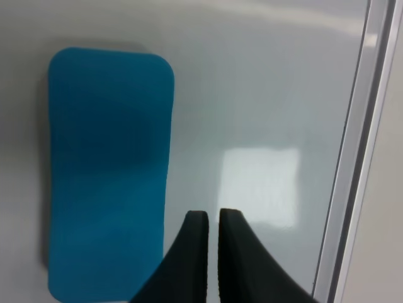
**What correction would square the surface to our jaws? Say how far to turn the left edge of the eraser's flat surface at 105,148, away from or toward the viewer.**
turn it 14 deg away from the viewer

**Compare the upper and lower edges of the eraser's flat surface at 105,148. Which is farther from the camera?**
lower

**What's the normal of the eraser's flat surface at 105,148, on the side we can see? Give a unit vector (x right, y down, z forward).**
(0.26, 0.17, -0.95)

